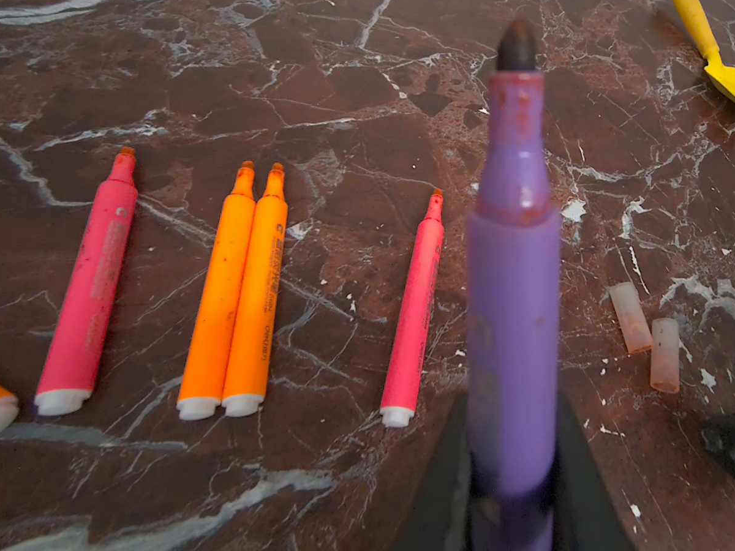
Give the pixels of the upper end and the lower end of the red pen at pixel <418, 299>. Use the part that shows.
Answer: <438, 189> and <394, 427>
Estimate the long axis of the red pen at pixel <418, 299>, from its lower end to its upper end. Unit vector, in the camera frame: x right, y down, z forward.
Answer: x=0.22, y=-0.90, z=0.39
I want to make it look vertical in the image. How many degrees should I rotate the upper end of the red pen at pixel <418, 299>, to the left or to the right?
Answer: Turn it 11 degrees to the left.
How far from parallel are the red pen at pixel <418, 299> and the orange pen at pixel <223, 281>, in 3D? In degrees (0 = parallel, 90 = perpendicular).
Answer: 14 degrees.
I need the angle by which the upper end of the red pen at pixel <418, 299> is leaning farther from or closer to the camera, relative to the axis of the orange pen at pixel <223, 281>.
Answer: 0 degrees.
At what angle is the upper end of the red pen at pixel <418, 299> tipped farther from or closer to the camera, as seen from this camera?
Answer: 22 degrees farther from the camera.
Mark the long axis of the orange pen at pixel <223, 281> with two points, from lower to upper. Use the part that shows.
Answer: <196, 419> and <247, 160>
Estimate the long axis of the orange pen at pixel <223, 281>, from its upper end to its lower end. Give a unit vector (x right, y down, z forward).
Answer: x=0.03, y=0.91, z=-0.41
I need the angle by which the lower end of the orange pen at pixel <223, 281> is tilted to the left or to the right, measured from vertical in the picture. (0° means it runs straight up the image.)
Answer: 11 degrees to the left.
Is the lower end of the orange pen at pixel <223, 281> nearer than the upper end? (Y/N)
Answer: Y
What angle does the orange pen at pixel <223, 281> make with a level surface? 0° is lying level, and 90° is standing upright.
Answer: 0 degrees.
